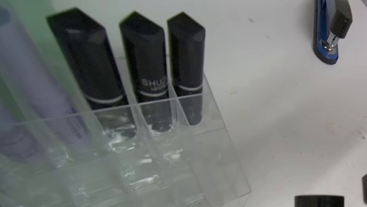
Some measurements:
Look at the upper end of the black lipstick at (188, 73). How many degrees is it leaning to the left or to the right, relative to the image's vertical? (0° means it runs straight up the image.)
to the left by 2 degrees
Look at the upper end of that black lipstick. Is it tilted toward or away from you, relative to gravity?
away from me
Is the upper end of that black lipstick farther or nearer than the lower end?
nearer
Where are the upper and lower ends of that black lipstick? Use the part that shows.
(185, 13) and (190, 124)
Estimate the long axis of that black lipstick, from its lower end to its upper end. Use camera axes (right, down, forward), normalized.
x=0.02, y=-0.74, z=-0.67
